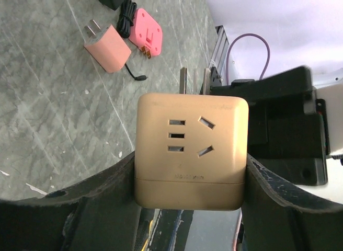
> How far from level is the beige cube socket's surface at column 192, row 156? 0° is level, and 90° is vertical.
64°
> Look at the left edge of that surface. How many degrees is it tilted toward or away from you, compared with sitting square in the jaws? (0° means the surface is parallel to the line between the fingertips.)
1° toward me
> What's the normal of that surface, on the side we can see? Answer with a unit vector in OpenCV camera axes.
(-0.12, 0.03, -0.99)
